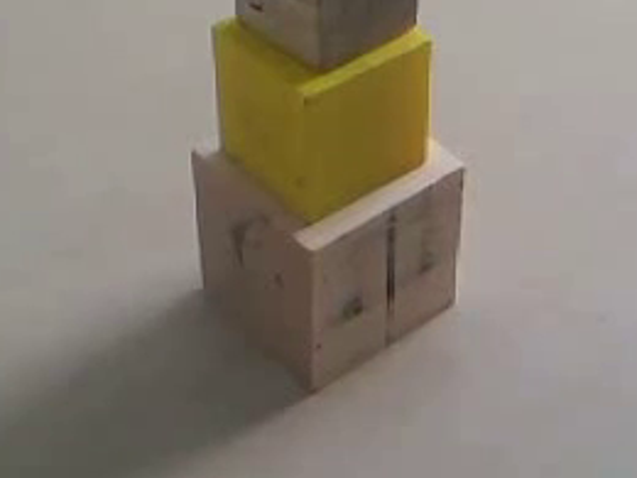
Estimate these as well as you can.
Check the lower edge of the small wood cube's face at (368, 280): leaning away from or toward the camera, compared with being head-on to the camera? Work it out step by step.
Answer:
Normal (right, down, forward): (0.61, 0.53, -0.59)
Result: away
